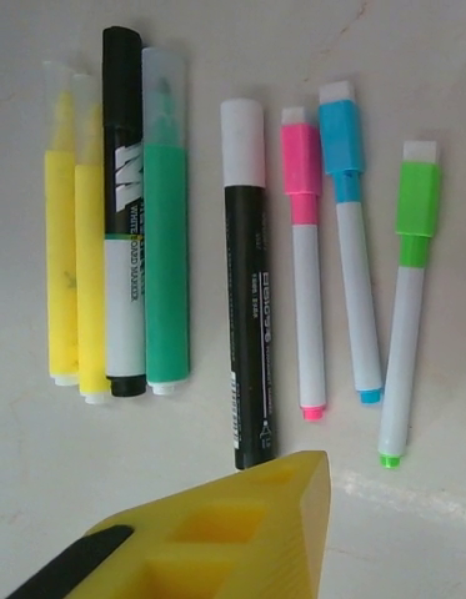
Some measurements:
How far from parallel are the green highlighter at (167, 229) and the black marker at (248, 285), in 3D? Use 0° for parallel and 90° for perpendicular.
1°
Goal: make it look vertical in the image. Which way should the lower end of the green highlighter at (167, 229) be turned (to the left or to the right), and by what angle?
Turn it to the left by 1°
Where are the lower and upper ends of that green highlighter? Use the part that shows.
(171, 394) and (163, 49)
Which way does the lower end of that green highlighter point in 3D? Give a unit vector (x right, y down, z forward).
x=0.02, y=1.00, z=0.06
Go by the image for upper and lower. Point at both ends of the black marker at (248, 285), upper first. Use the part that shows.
(243, 98) and (255, 467)
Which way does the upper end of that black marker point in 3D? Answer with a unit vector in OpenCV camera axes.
x=-0.03, y=-1.00, z=-0.04
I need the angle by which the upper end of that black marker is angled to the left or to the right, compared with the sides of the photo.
To the left by 2°
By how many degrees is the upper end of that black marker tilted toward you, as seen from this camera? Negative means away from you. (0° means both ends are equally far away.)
1
